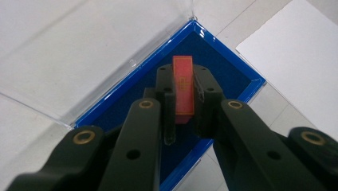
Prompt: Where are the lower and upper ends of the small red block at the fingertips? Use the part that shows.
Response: (x=187, y=123) and (x=181, y=55)

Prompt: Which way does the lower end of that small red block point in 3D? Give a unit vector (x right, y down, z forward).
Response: [0.07, 0.97, -0.24]

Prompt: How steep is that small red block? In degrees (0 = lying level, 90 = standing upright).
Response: 0°

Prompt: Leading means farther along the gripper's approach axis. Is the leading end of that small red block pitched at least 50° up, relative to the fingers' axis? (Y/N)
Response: Y

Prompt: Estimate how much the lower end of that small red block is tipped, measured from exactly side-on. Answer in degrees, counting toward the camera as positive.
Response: 16

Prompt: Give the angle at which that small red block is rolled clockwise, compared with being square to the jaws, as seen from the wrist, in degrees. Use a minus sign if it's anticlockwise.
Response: -4

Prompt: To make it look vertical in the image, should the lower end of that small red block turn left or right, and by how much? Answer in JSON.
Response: {"turn": "left", "degrees": 5}

